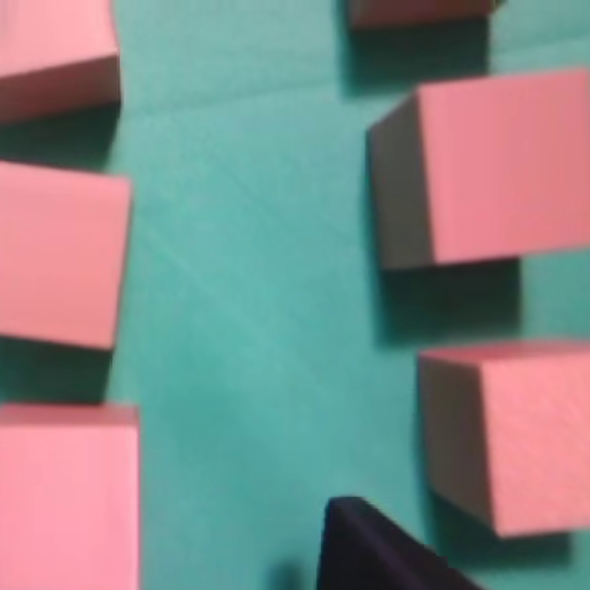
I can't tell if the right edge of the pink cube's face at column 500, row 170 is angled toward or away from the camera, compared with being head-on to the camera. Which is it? Away from the camera.
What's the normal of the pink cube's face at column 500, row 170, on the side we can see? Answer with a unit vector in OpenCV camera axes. x=0.22, y=0.00, z=-0.97
